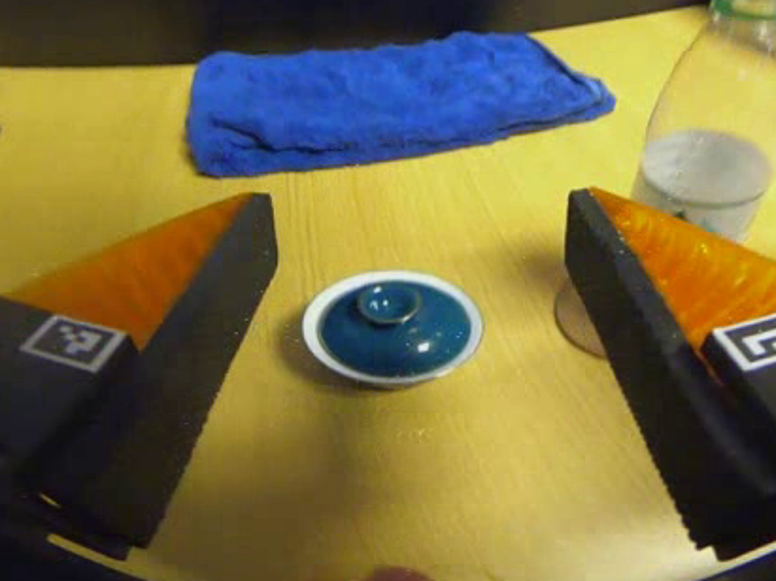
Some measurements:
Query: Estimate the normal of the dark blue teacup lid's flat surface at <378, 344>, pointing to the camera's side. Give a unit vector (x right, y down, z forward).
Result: [-0.07, -0.33, -0.94]
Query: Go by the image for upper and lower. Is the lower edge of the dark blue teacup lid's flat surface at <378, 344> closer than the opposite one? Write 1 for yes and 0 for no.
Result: 1
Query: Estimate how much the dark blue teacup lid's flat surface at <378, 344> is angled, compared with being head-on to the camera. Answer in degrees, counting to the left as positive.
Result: 5
